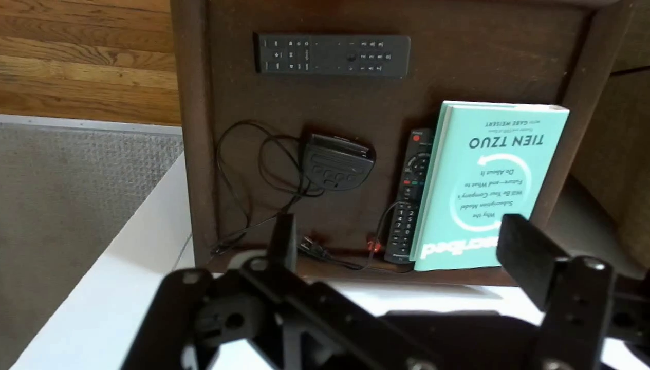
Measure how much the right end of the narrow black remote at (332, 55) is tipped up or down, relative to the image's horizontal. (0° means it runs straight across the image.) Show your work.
Ends: right (408, 57); left (256, 54)
Result: 1° down.
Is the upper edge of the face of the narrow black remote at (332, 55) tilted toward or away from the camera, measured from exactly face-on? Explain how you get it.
Normal (right, down, forward): (-0.03, 0.47, -0.88)
Result: Toward the camera.
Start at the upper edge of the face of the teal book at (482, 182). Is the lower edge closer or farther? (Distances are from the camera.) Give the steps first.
Normal (right, down, forward): (0.20, 0.45, -0.87)
Result: Farther.
